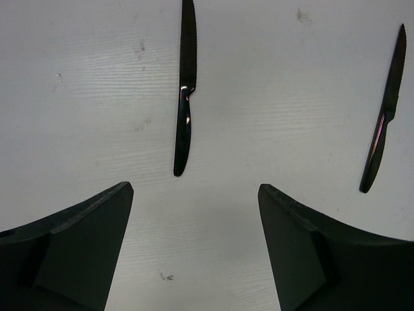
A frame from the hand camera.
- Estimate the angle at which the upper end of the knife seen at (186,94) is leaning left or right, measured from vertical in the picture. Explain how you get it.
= Ends: upper (192,0); lower (180,176)
Result: 4° right
